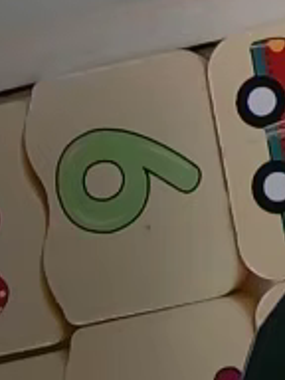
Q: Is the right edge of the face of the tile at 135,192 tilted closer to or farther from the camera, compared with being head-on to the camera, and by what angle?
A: 27° closer
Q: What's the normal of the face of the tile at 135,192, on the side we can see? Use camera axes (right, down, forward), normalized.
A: x=-0.45, y=0.01, z=-0.89
